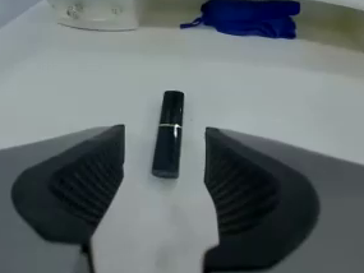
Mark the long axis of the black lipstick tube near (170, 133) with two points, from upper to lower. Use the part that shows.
(175, 90) and (164, 178)

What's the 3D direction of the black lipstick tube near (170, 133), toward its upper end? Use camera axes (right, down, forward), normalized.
[0.08, -0.92, 0.38]

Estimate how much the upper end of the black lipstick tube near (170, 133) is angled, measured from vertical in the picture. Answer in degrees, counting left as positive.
-7

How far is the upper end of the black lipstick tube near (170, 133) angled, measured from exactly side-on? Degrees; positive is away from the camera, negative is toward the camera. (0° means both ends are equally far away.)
24

